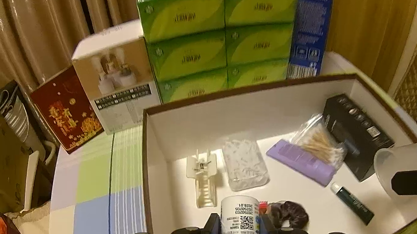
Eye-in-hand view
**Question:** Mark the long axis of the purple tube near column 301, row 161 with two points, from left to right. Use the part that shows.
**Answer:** column 271, row 142 and column 330, row 180

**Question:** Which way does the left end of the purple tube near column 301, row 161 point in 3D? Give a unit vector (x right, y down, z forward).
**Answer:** [-0.53, -0.35, 0.77]

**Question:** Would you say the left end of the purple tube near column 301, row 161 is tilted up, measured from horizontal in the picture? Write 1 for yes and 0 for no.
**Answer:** 1

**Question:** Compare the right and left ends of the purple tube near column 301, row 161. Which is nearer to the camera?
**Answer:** the right end

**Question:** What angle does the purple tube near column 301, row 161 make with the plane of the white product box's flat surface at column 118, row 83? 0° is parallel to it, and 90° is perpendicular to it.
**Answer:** 66 degrees

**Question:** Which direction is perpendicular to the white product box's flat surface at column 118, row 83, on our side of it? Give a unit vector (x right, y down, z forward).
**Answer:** [0.23, 0.63, -0.74]

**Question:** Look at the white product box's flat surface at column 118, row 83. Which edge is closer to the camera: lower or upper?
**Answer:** the upper edge

